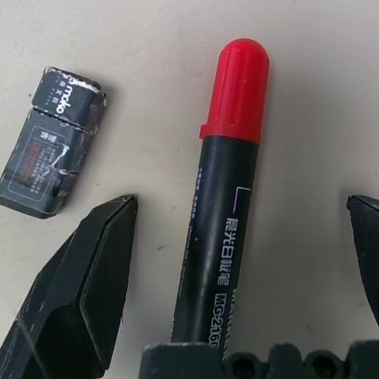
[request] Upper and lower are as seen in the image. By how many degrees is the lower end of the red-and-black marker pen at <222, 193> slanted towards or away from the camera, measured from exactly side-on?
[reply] 5° towards the camera.
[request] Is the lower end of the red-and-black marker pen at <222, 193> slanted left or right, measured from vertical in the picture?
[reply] Left.
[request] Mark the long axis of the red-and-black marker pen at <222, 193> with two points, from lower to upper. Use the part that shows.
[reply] <199, 348> and <246, 39>
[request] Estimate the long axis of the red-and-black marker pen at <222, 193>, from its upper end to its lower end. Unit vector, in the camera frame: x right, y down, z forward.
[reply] [-0.16, 0.99, -0.06]
